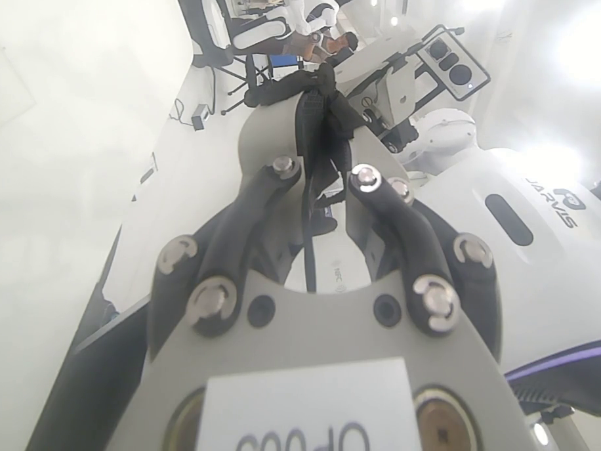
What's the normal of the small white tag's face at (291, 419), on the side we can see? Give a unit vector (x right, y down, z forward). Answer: [-0.10, -0.58, -0.81]
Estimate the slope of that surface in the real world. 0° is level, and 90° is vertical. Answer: 89°
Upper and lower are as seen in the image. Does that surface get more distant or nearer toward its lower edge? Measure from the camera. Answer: Nearer
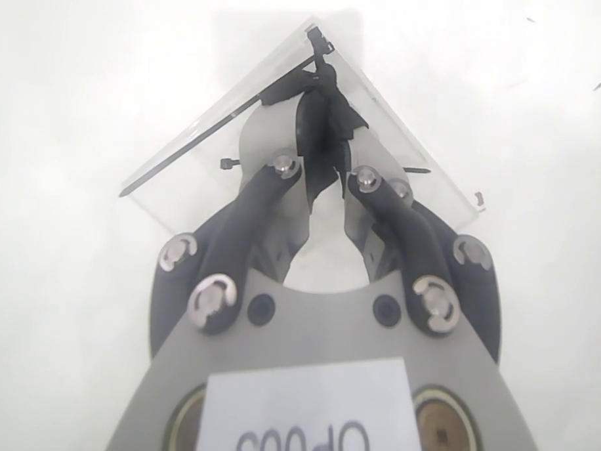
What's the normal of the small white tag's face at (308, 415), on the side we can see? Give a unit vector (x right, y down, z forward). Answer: [-0.07, -0.66, -0.75]
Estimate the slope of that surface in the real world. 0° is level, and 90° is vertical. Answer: 76°
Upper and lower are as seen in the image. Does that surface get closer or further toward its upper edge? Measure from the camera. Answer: Further
